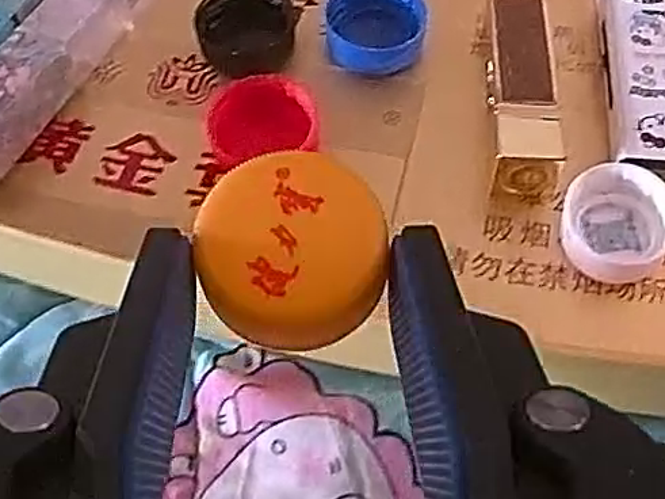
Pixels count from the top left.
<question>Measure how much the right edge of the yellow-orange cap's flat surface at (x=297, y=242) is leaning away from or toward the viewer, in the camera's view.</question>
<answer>Toward by 3°.</answer>
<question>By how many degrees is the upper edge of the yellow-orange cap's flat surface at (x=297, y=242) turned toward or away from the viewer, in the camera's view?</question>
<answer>Away by 21°.</answer>
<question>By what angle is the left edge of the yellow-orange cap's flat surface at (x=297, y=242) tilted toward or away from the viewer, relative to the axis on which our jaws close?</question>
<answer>Away by 4°.</answer>
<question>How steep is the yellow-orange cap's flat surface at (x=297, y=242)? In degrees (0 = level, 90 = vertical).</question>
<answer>10°.</answer>
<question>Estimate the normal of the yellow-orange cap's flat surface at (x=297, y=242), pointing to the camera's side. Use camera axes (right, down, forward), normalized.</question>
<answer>x=-0.02, y=-0.35, z=-0.94</answer>
